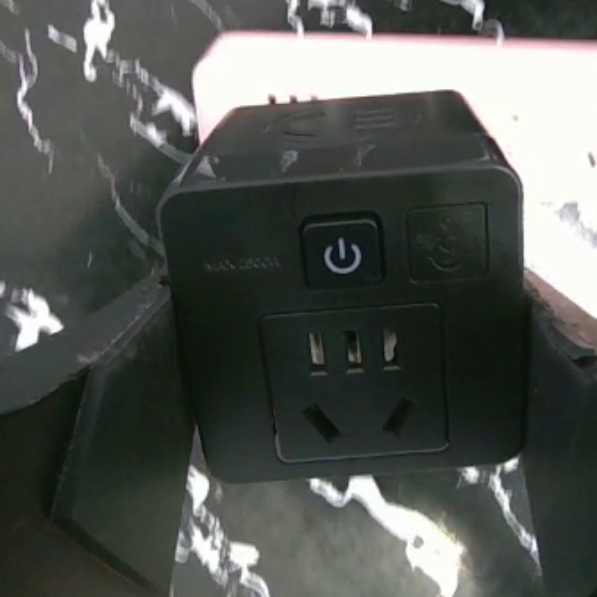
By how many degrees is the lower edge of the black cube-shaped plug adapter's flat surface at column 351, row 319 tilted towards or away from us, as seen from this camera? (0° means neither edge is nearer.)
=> 25° away
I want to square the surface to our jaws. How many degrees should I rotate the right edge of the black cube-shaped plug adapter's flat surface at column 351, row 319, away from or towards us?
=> 0°
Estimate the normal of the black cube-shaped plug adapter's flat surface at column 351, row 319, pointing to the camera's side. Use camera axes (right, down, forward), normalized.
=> [-0.09, 0.40, -0.91]
